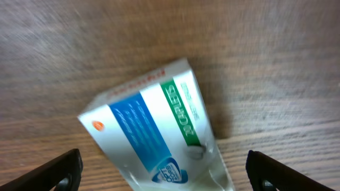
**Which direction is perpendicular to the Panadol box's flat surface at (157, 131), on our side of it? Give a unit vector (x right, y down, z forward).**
(-0.01, 0.35, -0.94)

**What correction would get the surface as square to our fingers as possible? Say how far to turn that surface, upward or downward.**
Turn it downward by 4°

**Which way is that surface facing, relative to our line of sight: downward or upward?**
Downward

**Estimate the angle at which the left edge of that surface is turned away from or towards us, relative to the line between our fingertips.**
0°

